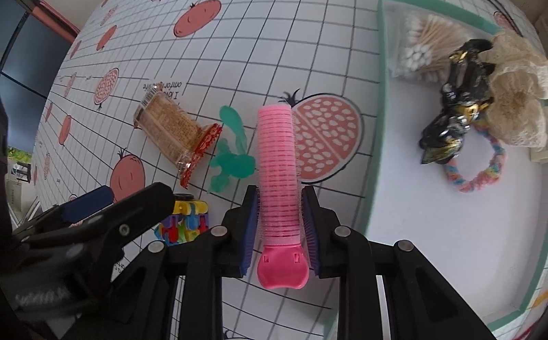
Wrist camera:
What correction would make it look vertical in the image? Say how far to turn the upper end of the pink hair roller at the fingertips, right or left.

Turn it 4° right

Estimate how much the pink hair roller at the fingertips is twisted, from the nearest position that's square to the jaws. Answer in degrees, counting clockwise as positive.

-5

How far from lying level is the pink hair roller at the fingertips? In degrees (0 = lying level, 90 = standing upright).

1°

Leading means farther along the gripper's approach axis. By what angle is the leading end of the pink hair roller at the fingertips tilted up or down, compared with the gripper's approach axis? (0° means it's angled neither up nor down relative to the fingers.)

58° up

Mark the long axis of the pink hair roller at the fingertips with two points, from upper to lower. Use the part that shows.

(273, 103) and (287, 290)

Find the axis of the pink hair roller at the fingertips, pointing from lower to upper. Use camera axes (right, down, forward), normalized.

[-0.07, -0.99, 0.15]

